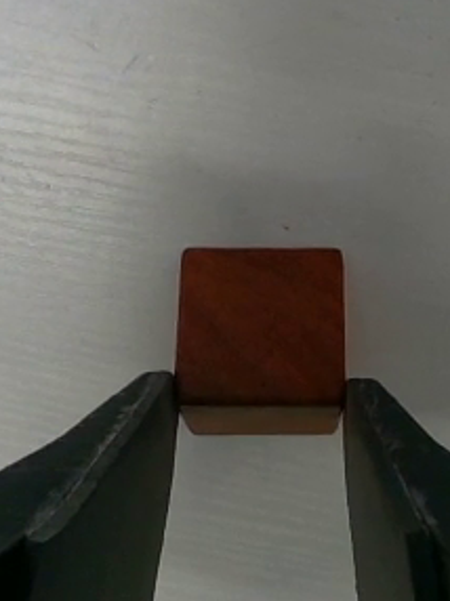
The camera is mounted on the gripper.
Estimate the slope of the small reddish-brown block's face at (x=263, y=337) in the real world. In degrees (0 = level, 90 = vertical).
38°.

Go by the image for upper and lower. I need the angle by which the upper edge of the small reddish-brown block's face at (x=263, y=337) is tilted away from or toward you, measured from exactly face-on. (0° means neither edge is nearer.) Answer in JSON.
{"direction": "away", "degrees": 10}

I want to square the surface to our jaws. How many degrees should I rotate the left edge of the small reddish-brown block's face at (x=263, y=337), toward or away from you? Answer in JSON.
{"turn": "away", "degrees": 4}

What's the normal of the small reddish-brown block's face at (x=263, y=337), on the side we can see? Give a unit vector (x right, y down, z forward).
(-0.01, -0.22, -0.98)

